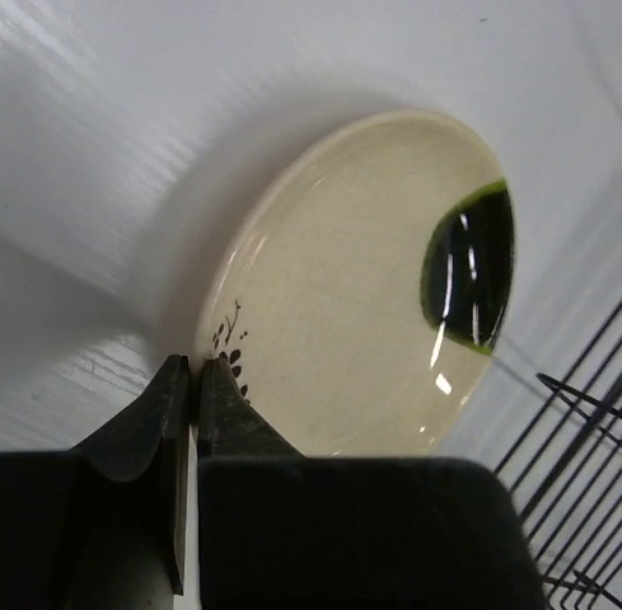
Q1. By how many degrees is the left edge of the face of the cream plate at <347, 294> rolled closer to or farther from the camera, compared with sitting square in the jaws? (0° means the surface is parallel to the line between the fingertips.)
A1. 23° closer

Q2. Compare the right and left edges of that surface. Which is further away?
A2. right

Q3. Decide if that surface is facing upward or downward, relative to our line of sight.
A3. down

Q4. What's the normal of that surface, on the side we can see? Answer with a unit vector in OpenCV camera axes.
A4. [0.55, 0.34, -0.76]

